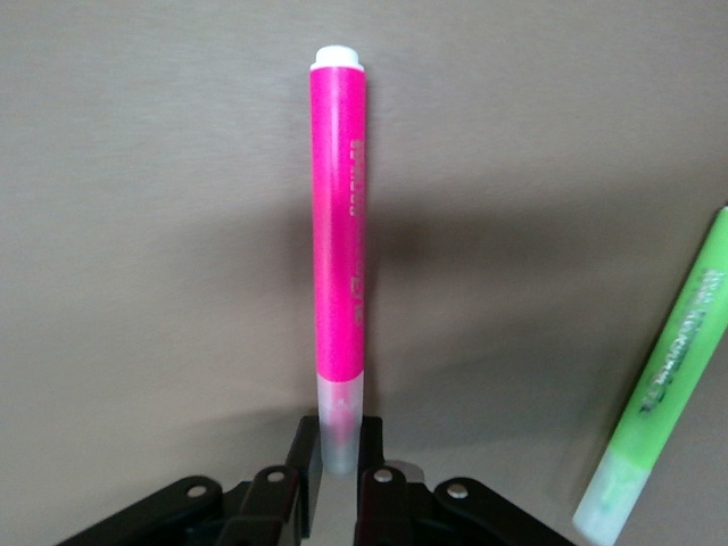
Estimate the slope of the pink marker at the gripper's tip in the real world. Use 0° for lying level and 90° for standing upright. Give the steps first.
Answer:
Ends: upper [341, 46]; lower [338, 473]
Axis, lower to upper (right, down, forward): x=0.02, y=-0.96, z=-0.29
Up: x=0.01, y=0.28, z=-0.96
Result: 0°.
